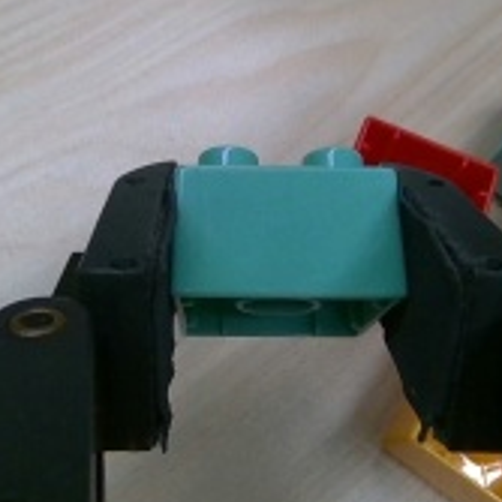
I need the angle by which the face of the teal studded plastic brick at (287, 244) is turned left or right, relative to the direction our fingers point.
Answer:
left by 2 deg
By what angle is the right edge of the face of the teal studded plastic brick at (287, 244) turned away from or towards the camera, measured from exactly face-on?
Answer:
away by 4 deg
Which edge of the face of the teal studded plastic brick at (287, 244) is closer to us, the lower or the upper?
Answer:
lower
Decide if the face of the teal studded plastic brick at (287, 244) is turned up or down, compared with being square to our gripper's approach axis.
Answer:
up
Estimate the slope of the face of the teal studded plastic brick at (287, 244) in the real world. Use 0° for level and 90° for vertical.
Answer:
6 deg
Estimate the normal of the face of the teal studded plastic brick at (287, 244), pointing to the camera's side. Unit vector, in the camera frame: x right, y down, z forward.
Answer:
[0.02, -0.26, -0.96]
